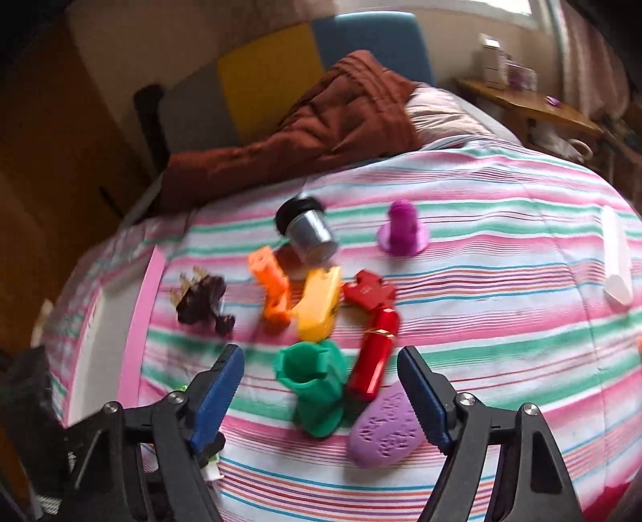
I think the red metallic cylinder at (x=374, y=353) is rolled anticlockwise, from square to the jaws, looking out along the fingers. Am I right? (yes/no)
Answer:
No.
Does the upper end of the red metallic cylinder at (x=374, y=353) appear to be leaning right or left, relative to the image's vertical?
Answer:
Right.
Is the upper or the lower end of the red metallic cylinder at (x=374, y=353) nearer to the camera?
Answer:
Lower.
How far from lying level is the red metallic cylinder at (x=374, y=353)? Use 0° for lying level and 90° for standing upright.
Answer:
0°.
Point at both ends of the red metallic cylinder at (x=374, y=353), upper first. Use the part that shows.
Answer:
(x=390, y=307) and (x=357, y=399)
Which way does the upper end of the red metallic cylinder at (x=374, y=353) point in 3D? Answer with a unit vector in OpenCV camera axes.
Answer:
x=0.40, y=-0.74, z=0.54
